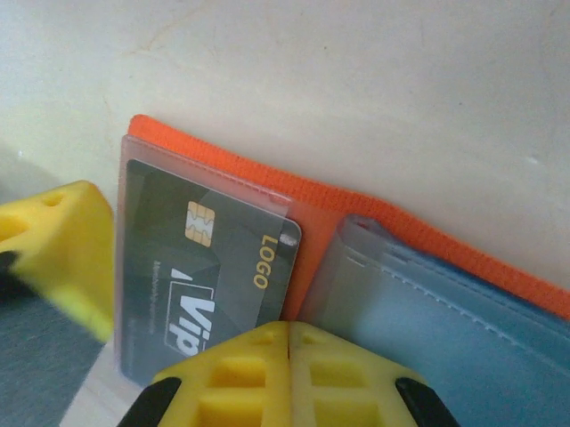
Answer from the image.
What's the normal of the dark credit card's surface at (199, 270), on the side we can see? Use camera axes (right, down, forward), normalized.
(-0.40, 0.28, -0.87)
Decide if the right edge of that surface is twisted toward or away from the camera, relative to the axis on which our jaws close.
Toward the camera.
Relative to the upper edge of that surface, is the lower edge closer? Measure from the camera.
No.
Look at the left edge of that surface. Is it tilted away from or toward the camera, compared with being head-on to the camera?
Away from the camera.
